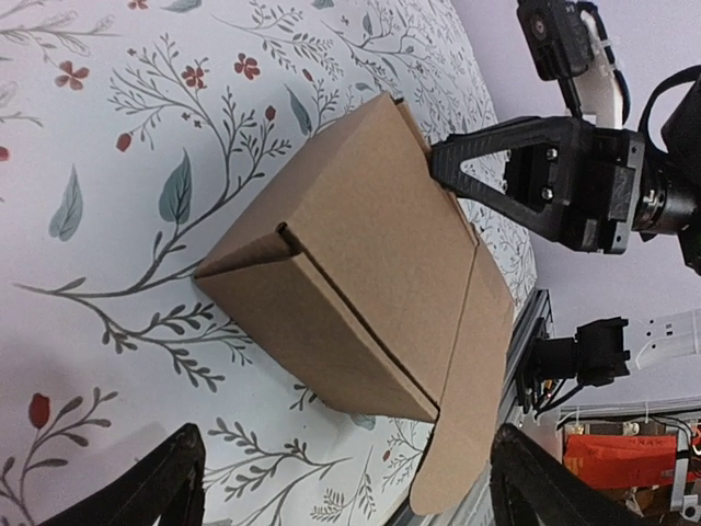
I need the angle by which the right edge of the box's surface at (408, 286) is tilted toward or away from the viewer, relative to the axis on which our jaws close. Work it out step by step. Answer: Normal (right, down, forward): (0.74, -0.20, -0.65)
Line between the fingertips: (1.00, 0.00, 0.00)
Result: Away by 47 deg
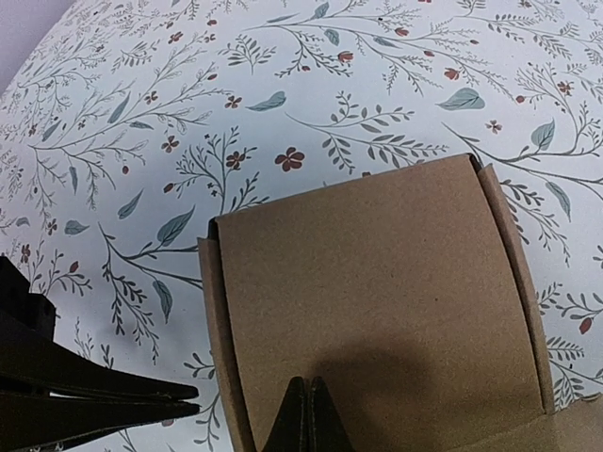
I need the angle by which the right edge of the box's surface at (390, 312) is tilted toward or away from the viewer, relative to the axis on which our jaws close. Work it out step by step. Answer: Normal (right, down, forward): (-0.21, -0.31, -0.93)
Line between the fingertips: (1.00, -0.02, -0.01)
Result: Toward by 11 deg
